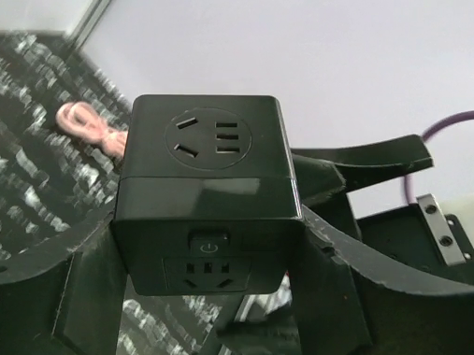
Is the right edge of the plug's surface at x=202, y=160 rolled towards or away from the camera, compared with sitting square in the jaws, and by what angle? 0 deg
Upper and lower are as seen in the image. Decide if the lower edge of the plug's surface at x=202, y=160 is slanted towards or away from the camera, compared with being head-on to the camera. towards
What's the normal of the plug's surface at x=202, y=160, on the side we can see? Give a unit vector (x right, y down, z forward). [0.07, -0.60, -0.80]
